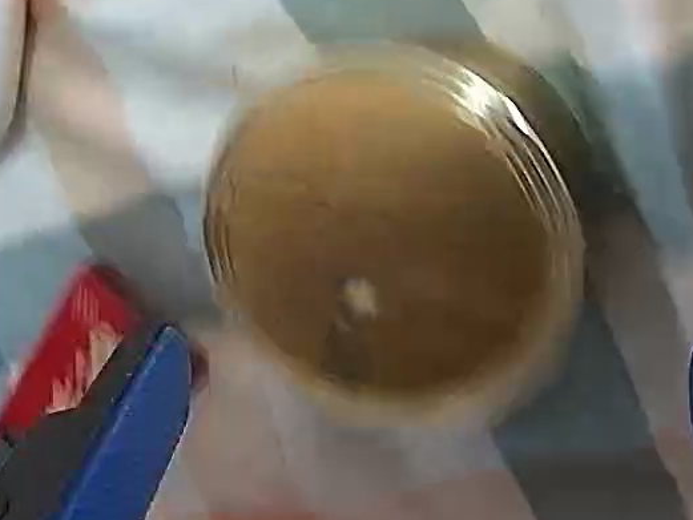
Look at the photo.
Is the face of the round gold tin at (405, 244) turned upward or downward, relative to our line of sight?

down

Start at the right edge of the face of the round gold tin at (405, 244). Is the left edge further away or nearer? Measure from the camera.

further away

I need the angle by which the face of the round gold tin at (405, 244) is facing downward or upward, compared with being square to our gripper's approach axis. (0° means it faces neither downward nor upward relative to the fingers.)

3° up

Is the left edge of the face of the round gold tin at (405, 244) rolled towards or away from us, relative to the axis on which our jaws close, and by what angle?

14° away

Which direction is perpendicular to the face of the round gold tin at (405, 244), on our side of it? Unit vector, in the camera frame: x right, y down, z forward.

(-0.34, 0.36, -0.87)

